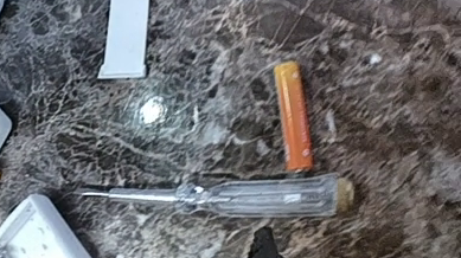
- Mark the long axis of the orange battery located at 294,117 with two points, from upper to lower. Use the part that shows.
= 285,62 and 300,172
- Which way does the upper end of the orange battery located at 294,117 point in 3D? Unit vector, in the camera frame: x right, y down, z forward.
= (-0.11, -0.98, 0.17)
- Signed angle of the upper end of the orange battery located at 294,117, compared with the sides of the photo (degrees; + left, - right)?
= 8
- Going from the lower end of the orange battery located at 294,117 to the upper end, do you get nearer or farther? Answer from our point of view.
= farther
